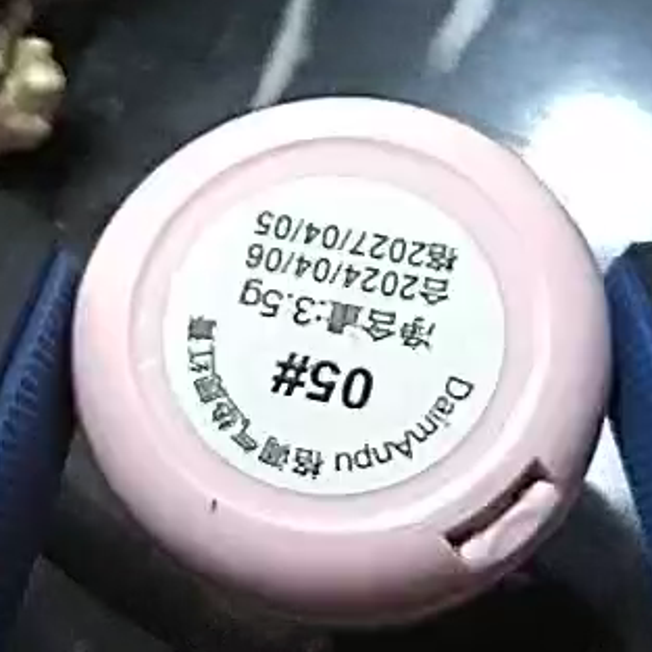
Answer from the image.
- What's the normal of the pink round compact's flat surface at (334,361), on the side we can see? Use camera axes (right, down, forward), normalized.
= [-0.08, -0.31, -0.95]
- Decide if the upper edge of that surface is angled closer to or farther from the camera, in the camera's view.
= Farther.
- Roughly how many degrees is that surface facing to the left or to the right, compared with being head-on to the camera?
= Left by 5°.
